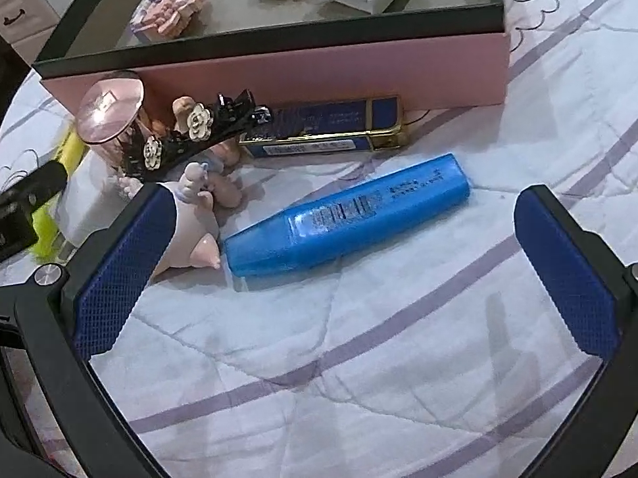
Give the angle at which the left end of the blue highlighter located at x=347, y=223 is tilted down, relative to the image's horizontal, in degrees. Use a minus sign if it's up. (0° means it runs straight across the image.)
22
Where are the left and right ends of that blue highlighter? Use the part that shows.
x=228, y=265 and x=463, y=172
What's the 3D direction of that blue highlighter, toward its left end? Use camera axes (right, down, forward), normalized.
(-0.92, 0.36, 0.14)
